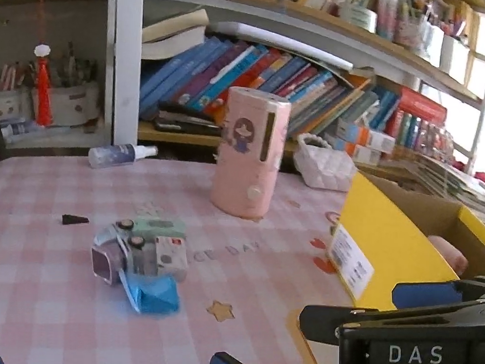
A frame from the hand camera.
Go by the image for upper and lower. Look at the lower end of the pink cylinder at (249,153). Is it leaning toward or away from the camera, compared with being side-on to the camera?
away
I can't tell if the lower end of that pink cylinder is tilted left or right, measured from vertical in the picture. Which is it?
left
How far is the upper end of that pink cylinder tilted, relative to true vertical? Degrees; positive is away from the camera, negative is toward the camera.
1
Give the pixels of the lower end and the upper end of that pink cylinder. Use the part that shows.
(236,216) and (260,90)
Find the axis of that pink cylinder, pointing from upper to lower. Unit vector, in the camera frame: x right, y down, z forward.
x=-0.21, y=0.91, z=0.36
